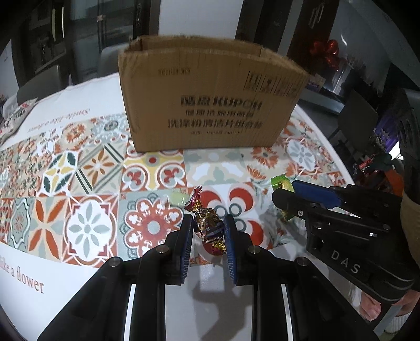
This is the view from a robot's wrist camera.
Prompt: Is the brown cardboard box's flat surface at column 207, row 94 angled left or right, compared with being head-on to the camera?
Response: right

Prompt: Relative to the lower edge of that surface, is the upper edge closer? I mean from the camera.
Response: yep

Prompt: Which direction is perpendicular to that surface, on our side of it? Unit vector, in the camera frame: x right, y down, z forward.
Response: (0.18, 0.82, -0.54)

